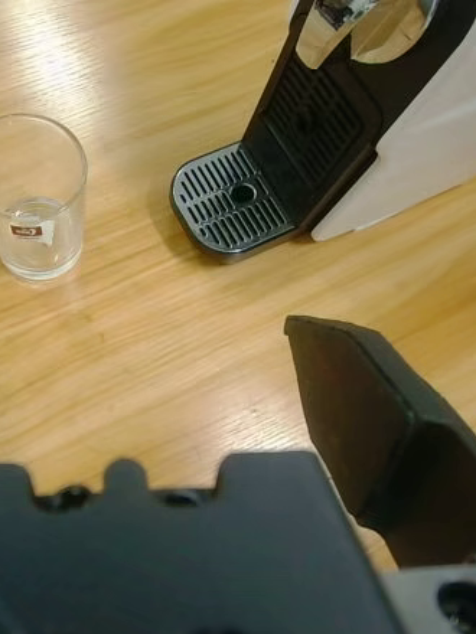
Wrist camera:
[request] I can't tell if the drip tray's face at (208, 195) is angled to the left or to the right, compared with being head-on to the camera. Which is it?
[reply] right
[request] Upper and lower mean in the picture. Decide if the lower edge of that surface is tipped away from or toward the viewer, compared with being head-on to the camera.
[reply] toward
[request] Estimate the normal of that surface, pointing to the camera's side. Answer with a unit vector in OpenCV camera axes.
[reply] [0.34, -0.35, -0.87]
